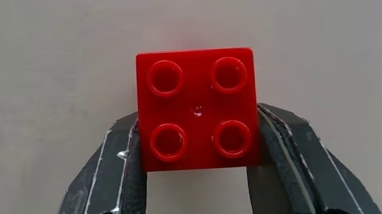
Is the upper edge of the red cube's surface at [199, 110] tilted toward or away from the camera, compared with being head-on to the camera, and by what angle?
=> Away by 1 degree.
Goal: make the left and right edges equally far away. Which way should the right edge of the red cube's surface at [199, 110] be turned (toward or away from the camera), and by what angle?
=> Turn it toward the camera by 1 degree.
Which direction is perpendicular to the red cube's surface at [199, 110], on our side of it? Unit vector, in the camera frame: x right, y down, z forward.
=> (0.00, -0.02, -1.00)
